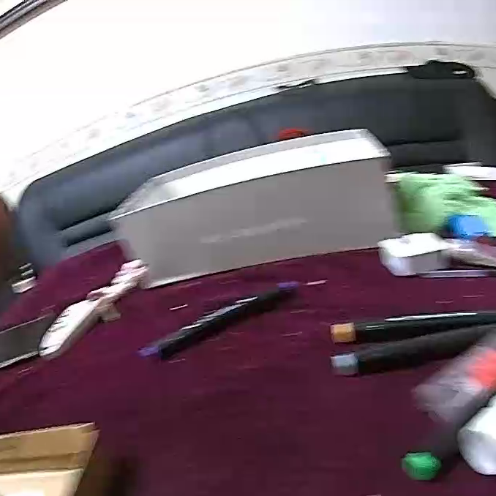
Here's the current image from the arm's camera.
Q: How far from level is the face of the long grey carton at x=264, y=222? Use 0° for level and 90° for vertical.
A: 88°.
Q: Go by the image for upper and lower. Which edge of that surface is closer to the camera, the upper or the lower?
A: The upper edge.
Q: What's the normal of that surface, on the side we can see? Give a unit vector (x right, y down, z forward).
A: x=-0.10, y=0.44, z=-0.89
